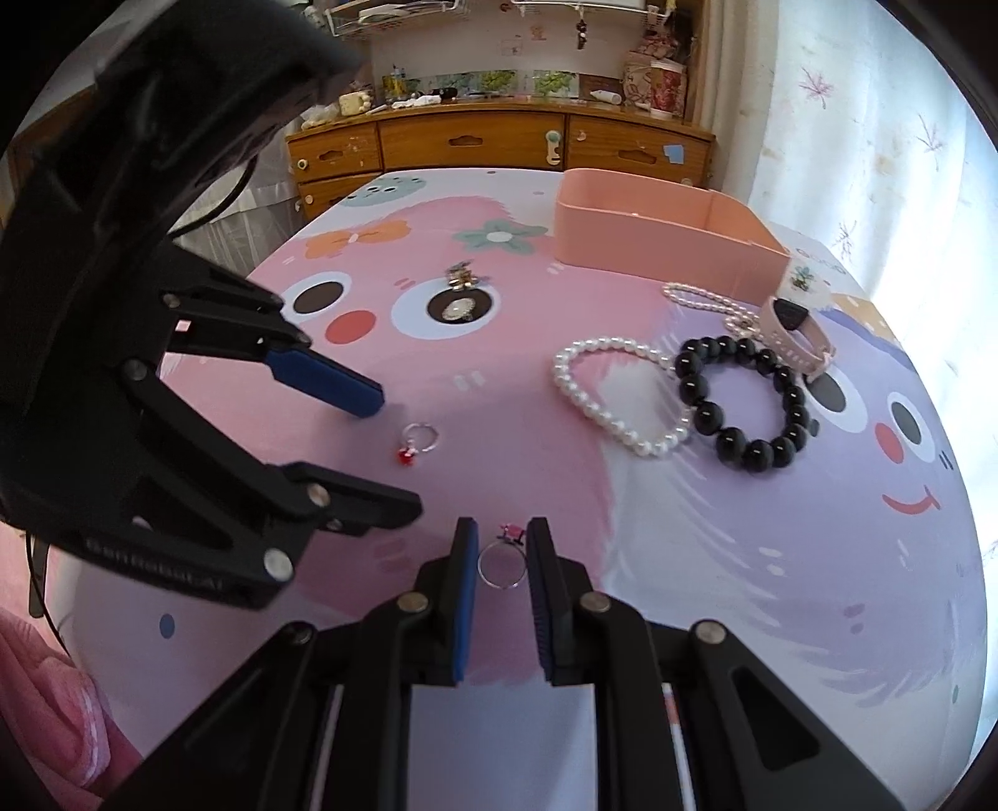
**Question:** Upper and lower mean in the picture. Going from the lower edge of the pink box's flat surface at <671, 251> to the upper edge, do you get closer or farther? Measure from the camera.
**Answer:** Closer.

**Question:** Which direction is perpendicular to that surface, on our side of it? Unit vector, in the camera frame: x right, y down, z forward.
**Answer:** x=-0.23, y=0.75, z=-0.62

